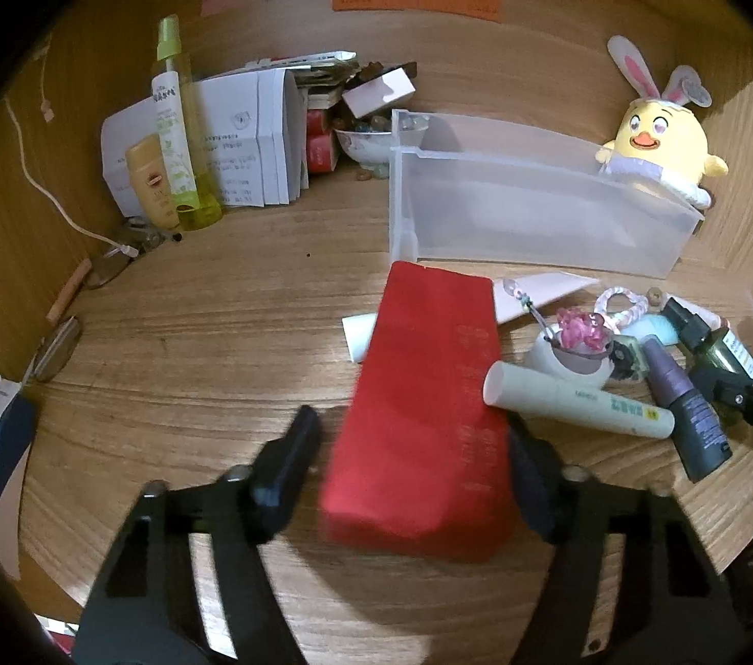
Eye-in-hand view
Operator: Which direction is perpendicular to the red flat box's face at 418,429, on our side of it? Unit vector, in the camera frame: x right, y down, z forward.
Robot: [0.05, -0.70, -0.71]
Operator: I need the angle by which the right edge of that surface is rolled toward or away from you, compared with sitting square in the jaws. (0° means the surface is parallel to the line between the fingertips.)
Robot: away by 6°
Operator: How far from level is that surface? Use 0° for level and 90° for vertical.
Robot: 6°
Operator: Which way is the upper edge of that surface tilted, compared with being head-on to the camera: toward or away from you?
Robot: away
